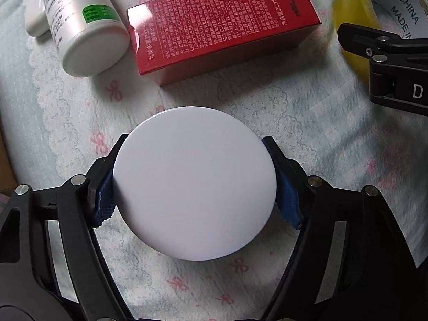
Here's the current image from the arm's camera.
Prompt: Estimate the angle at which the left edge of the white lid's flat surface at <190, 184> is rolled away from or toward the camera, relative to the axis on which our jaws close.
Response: 1 degree away

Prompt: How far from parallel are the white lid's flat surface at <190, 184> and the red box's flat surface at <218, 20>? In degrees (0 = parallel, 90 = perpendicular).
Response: 18 degrees

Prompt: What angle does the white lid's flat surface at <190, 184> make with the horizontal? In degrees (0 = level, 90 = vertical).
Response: 15 degrees

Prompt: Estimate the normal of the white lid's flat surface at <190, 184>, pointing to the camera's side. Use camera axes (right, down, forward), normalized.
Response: [0.07, -0.09, -0.99]

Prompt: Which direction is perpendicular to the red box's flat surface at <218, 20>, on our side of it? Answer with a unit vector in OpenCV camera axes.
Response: [0.00, 0.21, -0.98]

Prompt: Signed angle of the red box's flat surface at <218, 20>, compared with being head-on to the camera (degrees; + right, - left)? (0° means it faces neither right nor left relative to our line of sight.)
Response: 1

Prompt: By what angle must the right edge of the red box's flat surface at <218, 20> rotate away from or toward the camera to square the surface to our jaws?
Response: Turn it 5 degrees away from the camera

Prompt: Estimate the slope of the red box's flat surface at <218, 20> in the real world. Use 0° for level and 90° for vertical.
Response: 3 degrees

